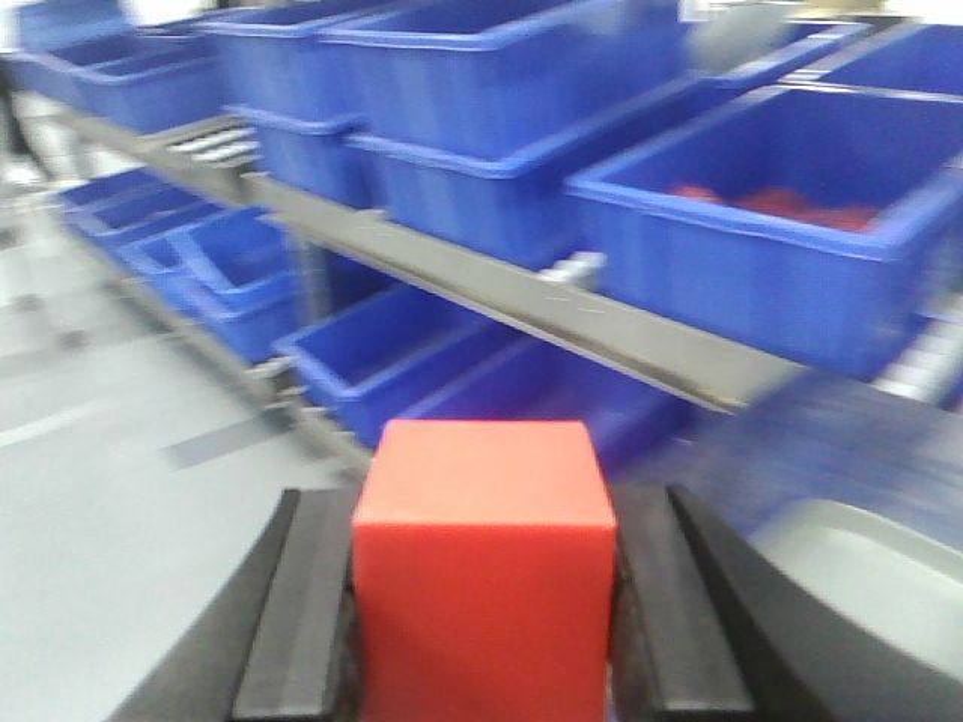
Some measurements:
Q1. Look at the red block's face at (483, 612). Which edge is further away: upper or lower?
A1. The lower edge

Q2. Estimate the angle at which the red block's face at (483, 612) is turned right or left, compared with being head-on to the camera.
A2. 6° right

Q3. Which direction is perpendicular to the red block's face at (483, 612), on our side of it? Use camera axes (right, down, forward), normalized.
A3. x=0.07, y=0.39, z=-0.92

